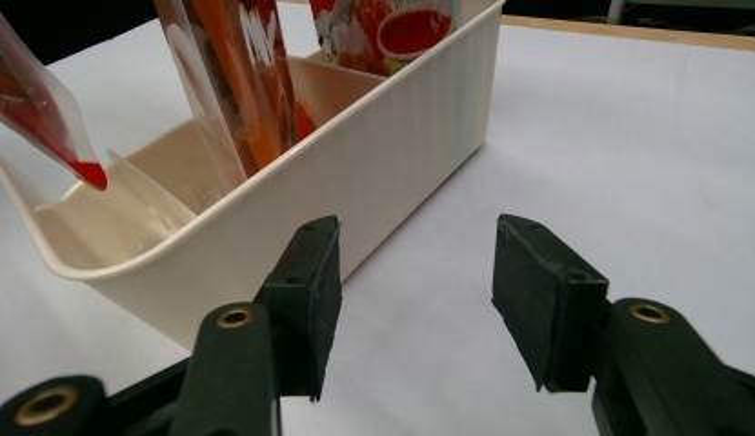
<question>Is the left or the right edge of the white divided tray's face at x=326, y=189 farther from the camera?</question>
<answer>the right edge</answer>
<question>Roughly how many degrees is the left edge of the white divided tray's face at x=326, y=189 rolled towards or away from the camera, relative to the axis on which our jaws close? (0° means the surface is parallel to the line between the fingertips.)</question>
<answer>towards the camera by 50°</answer>
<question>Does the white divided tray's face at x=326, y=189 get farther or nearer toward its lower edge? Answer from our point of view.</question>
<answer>farther</answer>
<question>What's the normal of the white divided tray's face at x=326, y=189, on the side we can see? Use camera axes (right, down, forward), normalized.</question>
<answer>[0.76, 0.43, -0.49]</answer>
